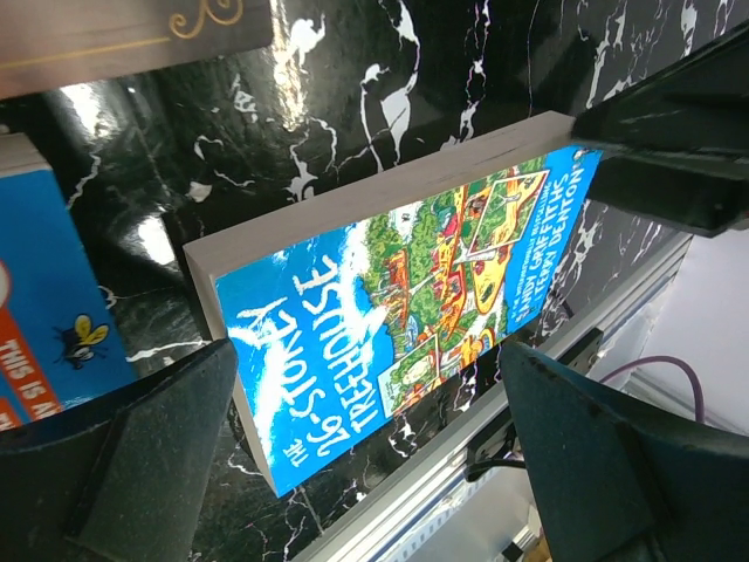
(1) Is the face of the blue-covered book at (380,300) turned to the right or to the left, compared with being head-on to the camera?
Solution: right
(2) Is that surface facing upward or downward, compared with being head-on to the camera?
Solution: down
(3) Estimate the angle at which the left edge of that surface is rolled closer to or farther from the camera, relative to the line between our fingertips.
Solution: 38 deg closer
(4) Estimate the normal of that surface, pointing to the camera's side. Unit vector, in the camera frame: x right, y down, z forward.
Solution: [0.61, 0.50, -0.62]
